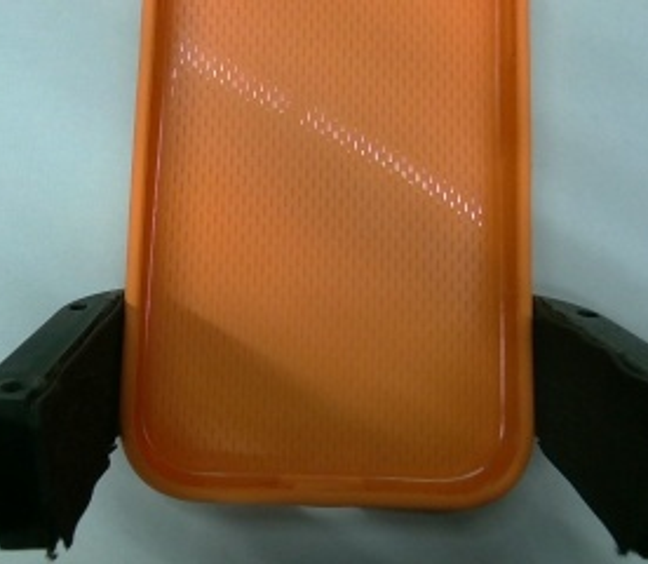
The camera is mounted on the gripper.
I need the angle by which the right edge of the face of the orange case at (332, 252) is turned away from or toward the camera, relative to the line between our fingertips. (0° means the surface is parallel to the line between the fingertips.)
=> 2 degrees toward
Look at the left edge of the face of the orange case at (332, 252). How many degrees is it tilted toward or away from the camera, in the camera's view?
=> 5 degrees toward
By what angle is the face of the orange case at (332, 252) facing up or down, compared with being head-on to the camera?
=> 11 degrees up
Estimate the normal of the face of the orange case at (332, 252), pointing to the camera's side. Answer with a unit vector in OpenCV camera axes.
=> (0.07, -0.13, -0.99)
